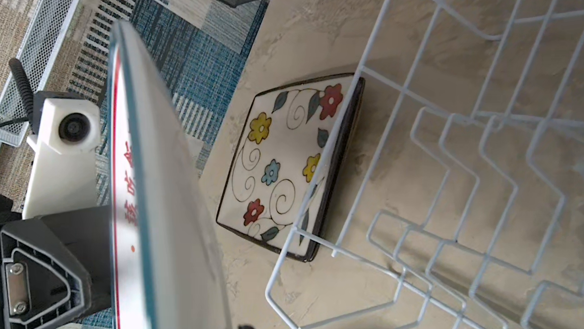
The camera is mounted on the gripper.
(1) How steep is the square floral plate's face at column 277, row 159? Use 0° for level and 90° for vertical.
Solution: 1°
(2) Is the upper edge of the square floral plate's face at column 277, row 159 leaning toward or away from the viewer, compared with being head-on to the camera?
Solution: away
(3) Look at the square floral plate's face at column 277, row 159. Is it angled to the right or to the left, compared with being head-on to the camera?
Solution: left
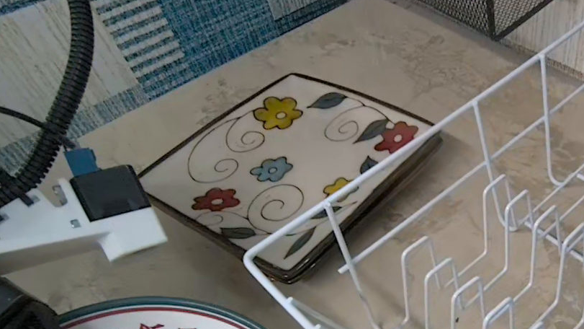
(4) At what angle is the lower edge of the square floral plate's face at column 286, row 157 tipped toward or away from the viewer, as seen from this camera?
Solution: 54° toward
